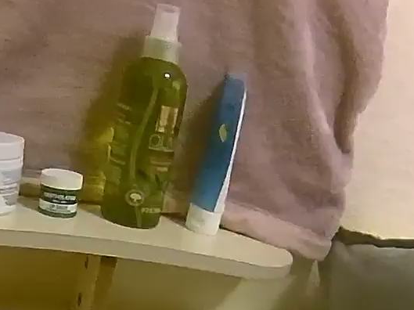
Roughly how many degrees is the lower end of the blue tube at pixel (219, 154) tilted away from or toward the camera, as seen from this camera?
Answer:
3° away
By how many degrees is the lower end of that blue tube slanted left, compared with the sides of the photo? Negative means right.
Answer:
13
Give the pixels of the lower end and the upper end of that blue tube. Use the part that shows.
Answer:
(200, 233) and (236, 76)
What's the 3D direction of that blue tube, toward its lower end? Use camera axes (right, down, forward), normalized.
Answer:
[-0.25, 0.97, 0.06]
